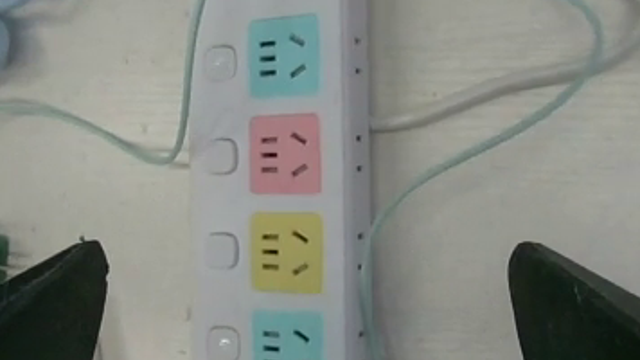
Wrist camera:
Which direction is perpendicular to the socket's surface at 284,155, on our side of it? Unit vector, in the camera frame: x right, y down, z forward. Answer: [-0.36, 0.02, -0.93]
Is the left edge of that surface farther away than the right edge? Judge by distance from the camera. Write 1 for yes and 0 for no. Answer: 1
